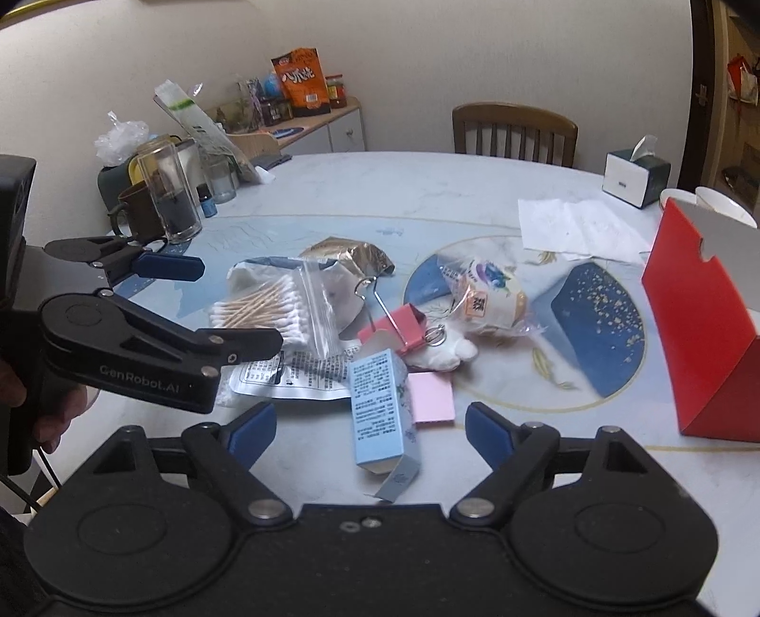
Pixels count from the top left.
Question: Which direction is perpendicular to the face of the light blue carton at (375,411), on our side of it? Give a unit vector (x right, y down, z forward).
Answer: x=-0.45, y=-0.53, z=-0.72

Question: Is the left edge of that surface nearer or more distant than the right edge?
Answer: more distant

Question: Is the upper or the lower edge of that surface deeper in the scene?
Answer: upper

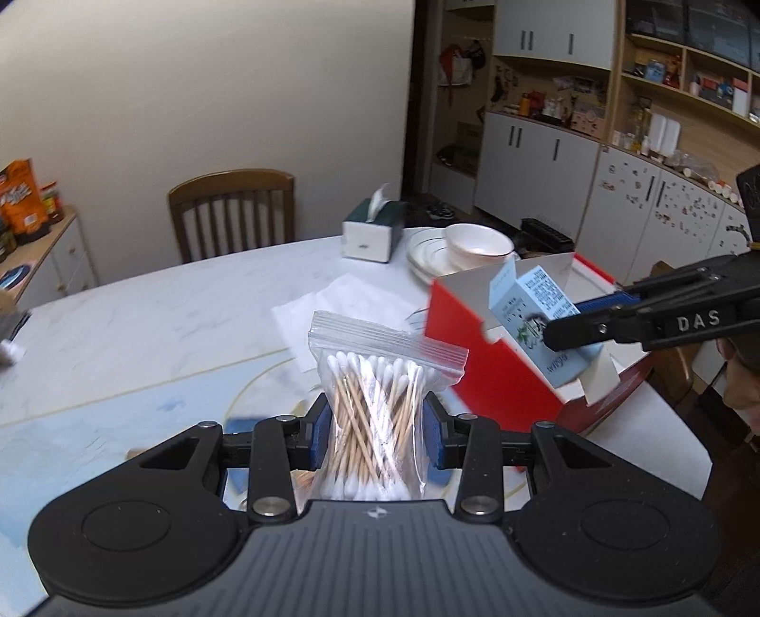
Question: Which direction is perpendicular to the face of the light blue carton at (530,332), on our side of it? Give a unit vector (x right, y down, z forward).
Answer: x=-0.68, y=0.23, z=-0.70

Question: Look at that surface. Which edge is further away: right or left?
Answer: left

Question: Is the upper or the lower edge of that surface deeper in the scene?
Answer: lower

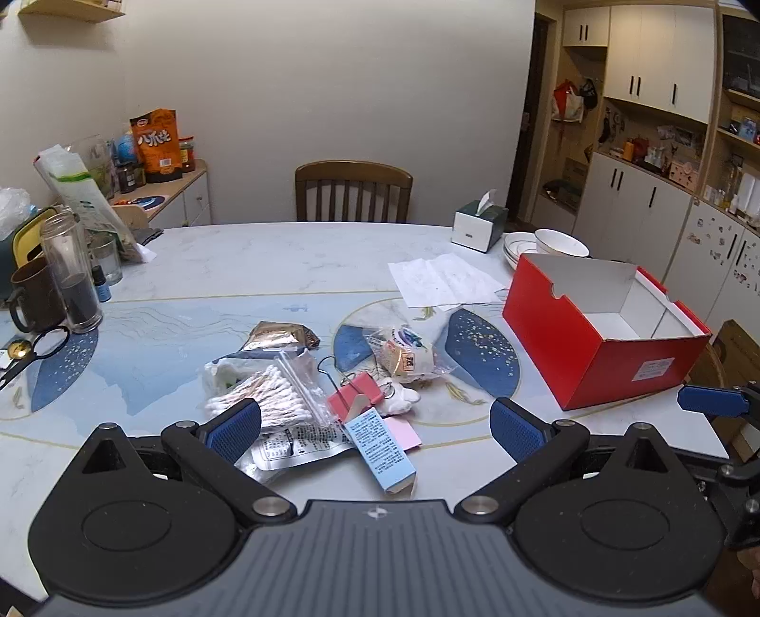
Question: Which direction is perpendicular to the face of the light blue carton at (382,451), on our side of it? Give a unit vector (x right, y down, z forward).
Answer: x=-0.16, y=-0.58, z=-0.80

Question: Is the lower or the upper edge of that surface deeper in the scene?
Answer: upper

